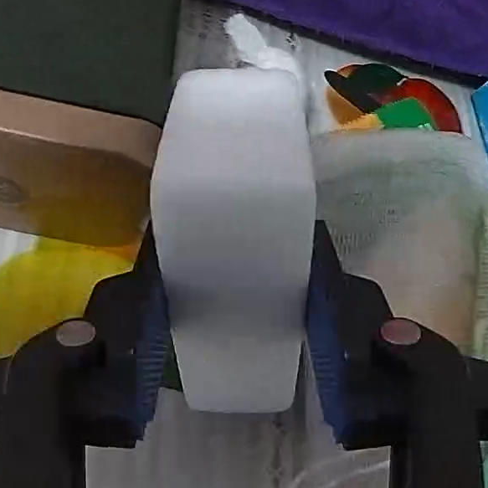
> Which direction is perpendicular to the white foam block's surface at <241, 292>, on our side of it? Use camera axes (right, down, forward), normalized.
[0.01, 0.69, -0.73]
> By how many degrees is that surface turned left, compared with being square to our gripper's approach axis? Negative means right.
1
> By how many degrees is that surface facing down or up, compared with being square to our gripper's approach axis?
13° down
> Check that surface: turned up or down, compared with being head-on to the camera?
Down
